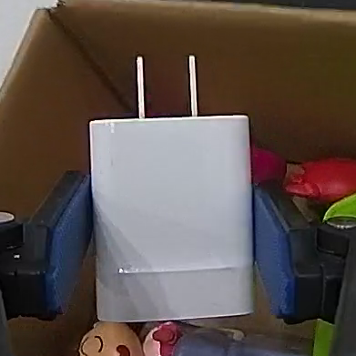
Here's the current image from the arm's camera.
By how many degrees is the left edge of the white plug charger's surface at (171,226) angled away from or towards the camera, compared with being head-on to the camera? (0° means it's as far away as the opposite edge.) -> away by 1°
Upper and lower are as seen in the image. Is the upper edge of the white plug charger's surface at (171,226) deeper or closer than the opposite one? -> closer
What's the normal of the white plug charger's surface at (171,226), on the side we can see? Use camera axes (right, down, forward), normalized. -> [0.00, 0.09, -1.00]
